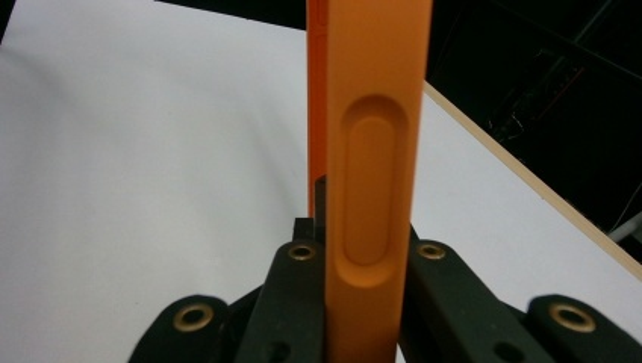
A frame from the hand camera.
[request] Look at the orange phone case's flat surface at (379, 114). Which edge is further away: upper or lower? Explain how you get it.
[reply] Normal (right, down, forward): [-0.05, 0.40, -0.92]
Result: lower
